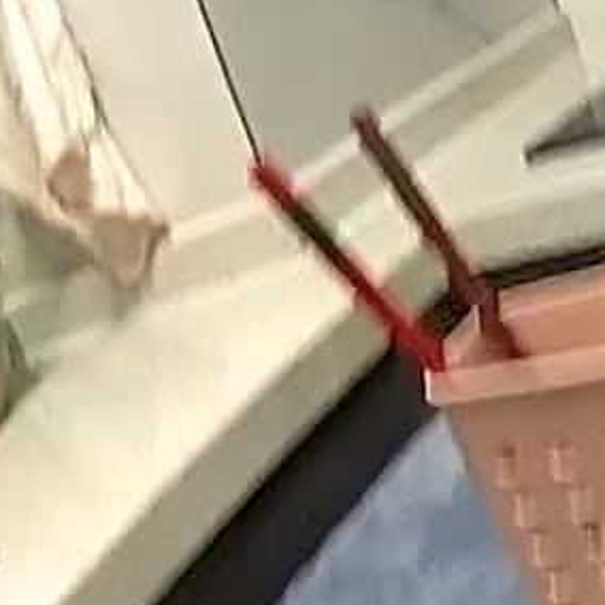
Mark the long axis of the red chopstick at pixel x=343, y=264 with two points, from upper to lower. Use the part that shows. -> x=250, y=158 and x=439, y=370
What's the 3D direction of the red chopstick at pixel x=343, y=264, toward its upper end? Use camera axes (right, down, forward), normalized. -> (-0.69, -0.73, -0.02)
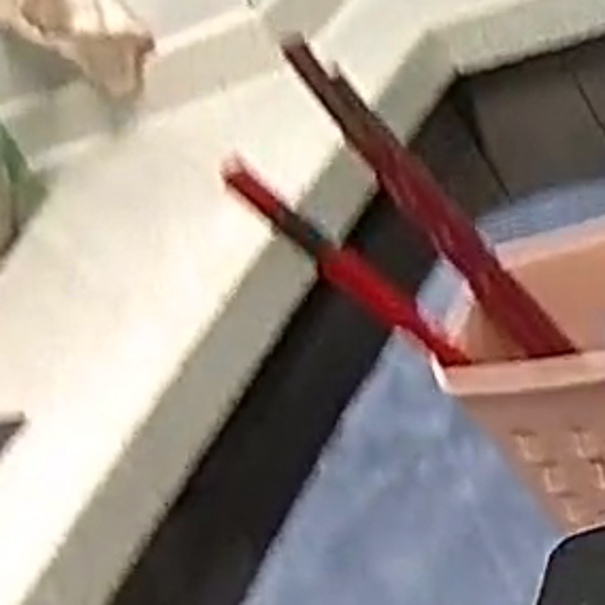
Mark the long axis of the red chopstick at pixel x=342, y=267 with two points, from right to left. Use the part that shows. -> x=464, y=365 and x=224, y=166
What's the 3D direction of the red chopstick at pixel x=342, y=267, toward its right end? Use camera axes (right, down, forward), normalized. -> (0.77, 0.61, 0.21)
